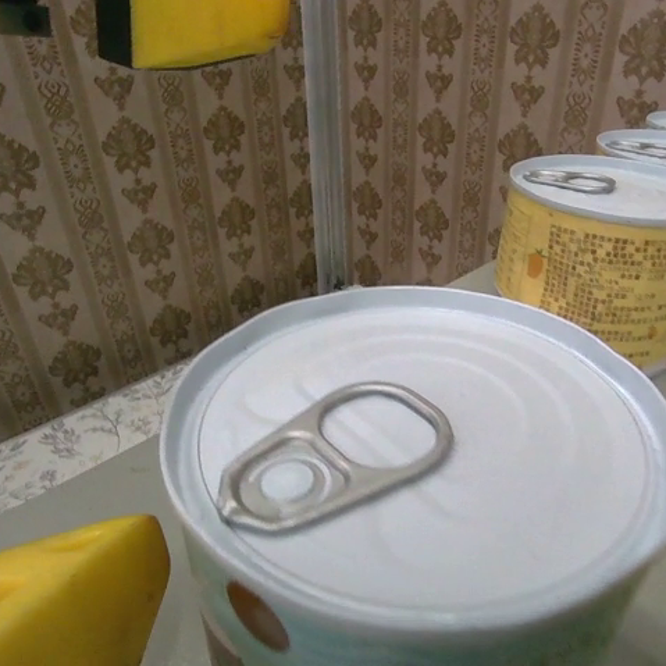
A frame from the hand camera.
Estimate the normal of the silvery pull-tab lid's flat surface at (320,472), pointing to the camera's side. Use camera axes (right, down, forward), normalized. x=-0.01, y=-0.87, z=-0.50
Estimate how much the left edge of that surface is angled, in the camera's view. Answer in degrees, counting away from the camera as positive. 3
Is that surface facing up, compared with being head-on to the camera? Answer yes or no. yes
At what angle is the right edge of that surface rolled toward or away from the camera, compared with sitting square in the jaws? away by 4 degrees
